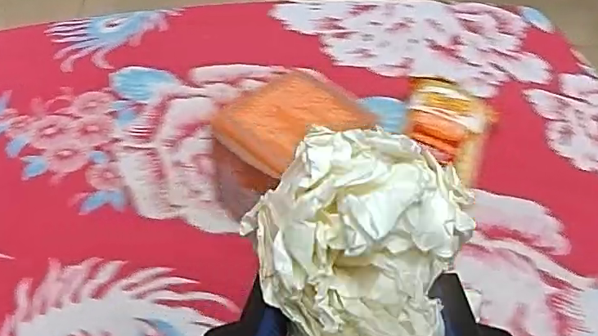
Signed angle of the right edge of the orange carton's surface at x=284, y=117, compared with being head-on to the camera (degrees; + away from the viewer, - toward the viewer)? 5
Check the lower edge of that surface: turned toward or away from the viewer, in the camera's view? Toward the viewer
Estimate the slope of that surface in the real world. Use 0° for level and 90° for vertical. 1 degree
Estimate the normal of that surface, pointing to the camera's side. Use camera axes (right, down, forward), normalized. x=0.07, y=-0.67, z=-0.74
